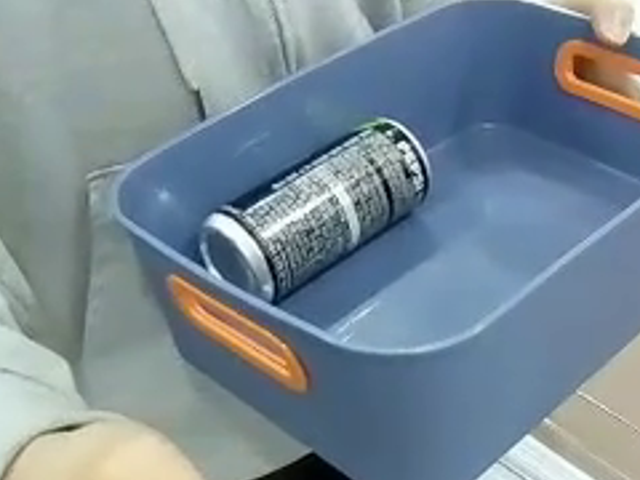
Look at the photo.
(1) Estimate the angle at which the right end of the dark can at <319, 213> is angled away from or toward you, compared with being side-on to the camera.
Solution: 32 degrees away from me.
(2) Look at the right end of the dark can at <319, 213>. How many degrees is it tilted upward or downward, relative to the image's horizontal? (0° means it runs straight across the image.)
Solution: 32 degrees upward.
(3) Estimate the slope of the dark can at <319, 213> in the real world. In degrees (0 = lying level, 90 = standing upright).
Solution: 4 degrees.
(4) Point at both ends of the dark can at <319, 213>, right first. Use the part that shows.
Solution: <424, 150> and <215, 279>
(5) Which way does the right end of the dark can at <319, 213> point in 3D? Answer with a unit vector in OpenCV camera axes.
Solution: [0.72, -0.47, 0.51]
